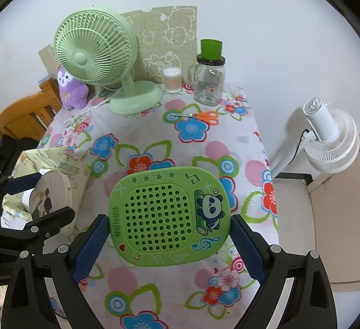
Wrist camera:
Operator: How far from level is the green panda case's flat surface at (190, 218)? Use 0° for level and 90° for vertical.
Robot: 14°
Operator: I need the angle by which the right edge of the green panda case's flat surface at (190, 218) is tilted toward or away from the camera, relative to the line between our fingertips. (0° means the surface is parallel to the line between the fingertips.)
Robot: toward by 2°
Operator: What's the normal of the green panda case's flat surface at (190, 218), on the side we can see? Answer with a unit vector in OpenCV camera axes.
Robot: [0.03, -0.31, -0.95]
